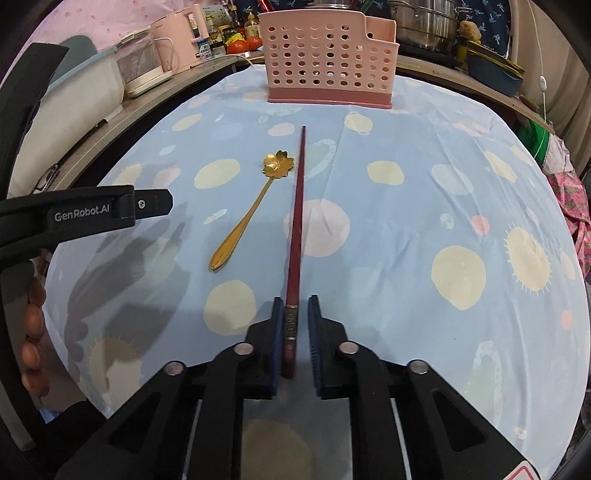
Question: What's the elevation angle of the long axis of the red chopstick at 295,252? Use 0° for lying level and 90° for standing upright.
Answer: 2 deg

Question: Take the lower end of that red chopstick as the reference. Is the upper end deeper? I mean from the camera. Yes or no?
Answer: yes

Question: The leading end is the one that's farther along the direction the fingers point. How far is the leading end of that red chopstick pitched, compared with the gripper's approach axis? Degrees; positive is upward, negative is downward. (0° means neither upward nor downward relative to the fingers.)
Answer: 40

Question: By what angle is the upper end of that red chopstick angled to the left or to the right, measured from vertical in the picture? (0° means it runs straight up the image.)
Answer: 4 deg to the right

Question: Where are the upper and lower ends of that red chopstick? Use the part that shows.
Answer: 303,126 and 287,378

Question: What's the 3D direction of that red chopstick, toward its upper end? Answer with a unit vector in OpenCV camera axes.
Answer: (0.05, -0.80, 0.60)

